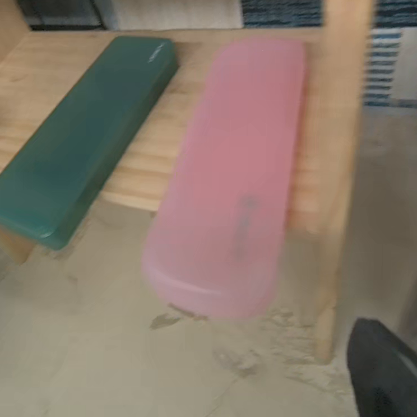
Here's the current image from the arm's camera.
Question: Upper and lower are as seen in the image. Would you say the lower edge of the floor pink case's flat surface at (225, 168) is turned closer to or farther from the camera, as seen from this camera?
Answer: closer to the camera

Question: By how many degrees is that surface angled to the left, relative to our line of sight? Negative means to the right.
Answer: 10

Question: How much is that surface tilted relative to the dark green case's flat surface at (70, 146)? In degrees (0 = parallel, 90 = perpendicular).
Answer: 4 degrees

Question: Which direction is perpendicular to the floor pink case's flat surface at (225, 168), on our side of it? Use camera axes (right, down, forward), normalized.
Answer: x=-0.17, y=-0.57, z=-0.80

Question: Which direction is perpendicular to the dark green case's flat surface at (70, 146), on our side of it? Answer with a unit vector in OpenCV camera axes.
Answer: x=-0.12, y=-0.53, z=-0.84

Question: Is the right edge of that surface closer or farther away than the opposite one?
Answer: closer

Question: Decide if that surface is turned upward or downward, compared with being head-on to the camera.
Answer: upward

